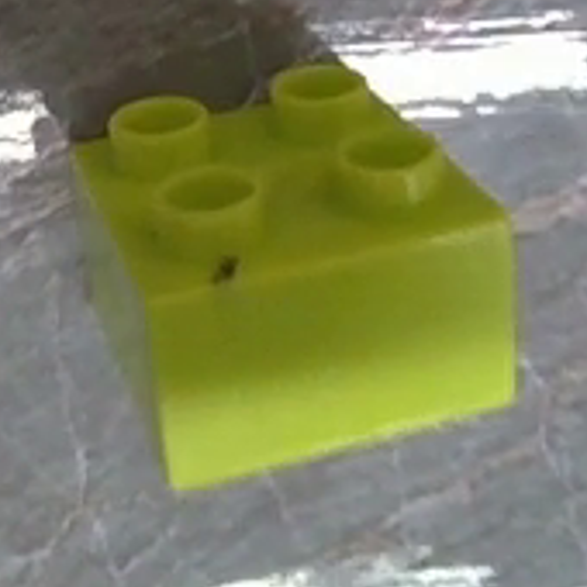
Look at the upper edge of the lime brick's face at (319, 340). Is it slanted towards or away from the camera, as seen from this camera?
towards the camera

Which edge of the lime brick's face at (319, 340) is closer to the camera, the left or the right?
the left edge

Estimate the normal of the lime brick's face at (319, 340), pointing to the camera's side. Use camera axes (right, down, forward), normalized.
(0.32, 0.48, -0.82)

